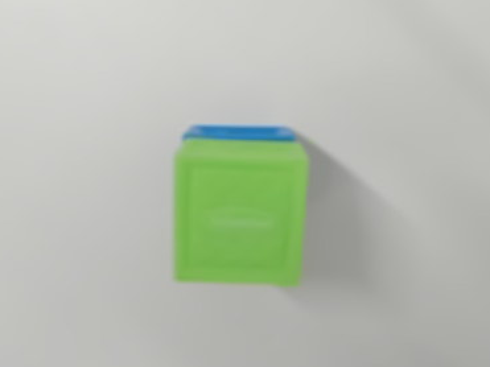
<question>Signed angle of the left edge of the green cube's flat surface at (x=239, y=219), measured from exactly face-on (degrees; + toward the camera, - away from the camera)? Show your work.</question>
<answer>Normal (right, down, forward): [0.03, 0.16, -0.99]
Result: 1</answer>
